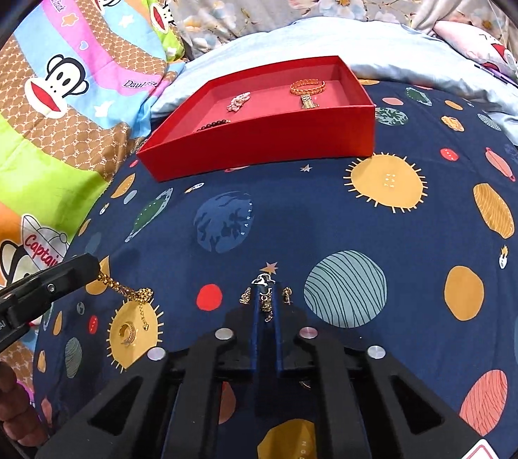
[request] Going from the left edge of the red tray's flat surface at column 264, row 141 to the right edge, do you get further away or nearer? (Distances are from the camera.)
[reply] Nearer.
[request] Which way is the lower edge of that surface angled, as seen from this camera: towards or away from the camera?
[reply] Away.
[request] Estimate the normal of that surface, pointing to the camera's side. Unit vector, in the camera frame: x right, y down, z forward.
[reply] (-0.16, 0.83, -0.53)
